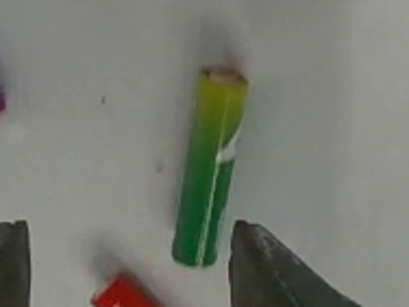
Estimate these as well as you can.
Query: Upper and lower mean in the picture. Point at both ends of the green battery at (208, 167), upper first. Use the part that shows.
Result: (225, 67) and (191, 266)
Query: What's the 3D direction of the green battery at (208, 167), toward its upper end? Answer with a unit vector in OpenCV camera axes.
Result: [0.15, -0.89, -0.43]
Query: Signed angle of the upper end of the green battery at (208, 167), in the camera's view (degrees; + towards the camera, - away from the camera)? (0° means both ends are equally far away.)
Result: 27
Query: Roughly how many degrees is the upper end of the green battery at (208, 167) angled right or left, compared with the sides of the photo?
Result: 10 degrees right.
